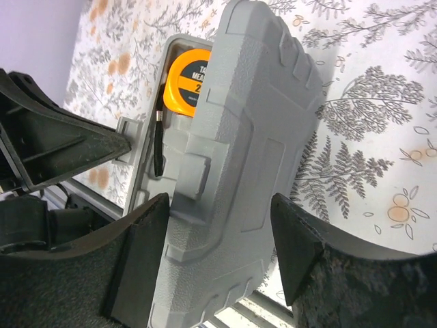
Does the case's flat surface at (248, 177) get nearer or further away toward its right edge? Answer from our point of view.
Further away
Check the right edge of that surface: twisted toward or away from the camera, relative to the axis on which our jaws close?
Away from the camera
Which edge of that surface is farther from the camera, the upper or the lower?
The lower edge
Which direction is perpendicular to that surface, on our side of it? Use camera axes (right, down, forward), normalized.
x=0.79, y=0.27, z=-0.55
